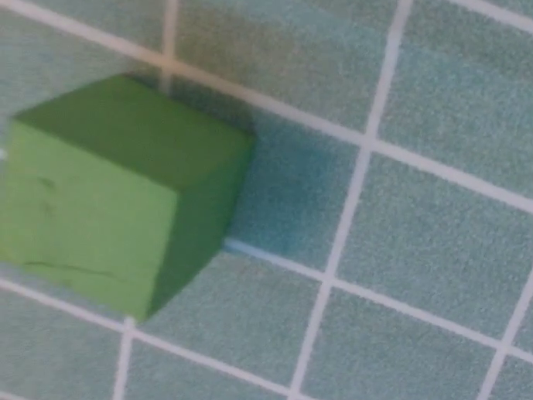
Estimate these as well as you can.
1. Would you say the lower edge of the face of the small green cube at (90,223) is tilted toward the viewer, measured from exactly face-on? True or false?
false
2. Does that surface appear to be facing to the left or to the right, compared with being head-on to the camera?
to the left
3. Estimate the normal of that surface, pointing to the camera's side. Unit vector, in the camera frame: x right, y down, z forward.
[-0.41, 0.42, -0.81]
